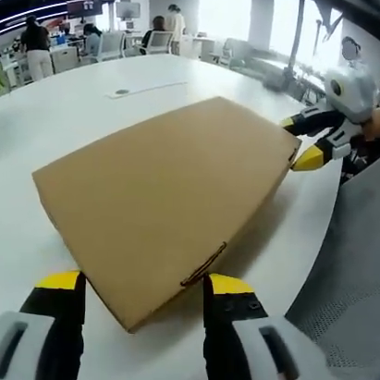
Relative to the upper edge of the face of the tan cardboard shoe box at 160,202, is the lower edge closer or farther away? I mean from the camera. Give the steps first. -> Normal (right, down, forward): x=0.17, y=-0.64, z=-0.75
Result: Closer
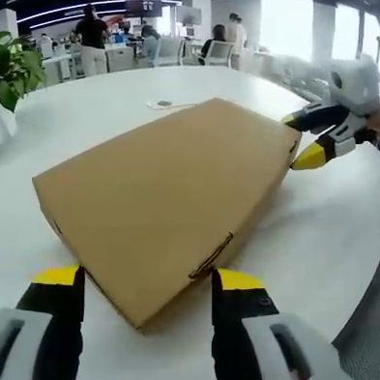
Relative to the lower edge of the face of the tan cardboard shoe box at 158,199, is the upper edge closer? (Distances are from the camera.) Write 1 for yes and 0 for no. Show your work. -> Normal (right, down, forward): x=0.13, y=-0.71, z=-0.69
Result: 0
